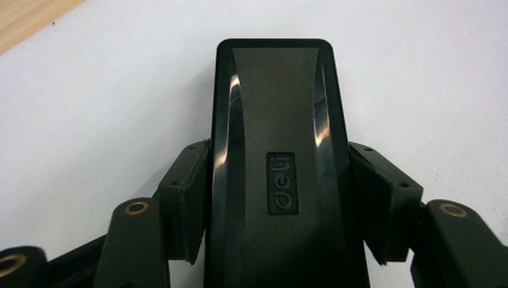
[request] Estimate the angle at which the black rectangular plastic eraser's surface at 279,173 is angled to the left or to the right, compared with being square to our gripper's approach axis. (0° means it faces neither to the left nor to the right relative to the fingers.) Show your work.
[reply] Normal (right, down, forward): [0.00, -0.33, -0.94]
Fingers: [0.00, -0.30, 0.95]
Result: 0 degrees
